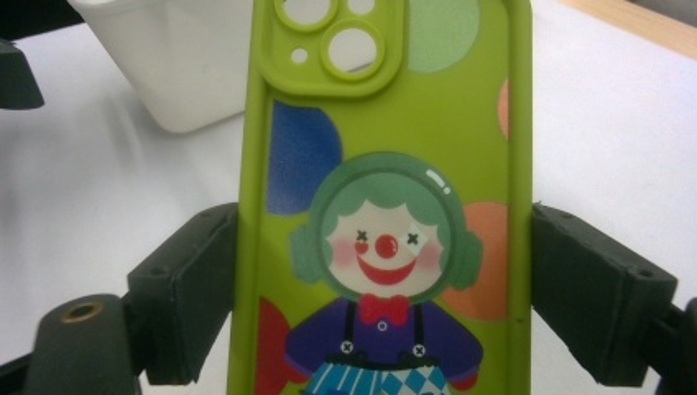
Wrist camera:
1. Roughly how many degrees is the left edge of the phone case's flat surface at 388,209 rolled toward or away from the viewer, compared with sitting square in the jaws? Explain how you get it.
Normal (right, down, forward): [-0.04, -0.06, -1.00]
Line between the fingertips: [1.00, 0.01, 0.01]
Result: away from the viewer by 3°
